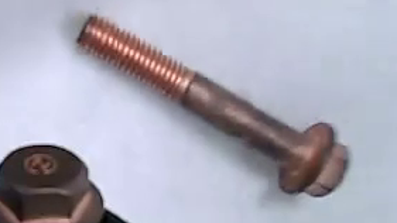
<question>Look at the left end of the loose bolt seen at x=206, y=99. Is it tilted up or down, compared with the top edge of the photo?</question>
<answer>Up.</answer>
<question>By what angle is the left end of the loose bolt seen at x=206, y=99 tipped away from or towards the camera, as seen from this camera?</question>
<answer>17° towards.</answer>
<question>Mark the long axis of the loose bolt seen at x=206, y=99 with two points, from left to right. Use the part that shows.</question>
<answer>x=82, y=26 and x=342, y=179</answer>
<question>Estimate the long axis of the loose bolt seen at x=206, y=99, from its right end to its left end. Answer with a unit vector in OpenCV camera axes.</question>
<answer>(-0.82, -0.50, -0.28)</answer>
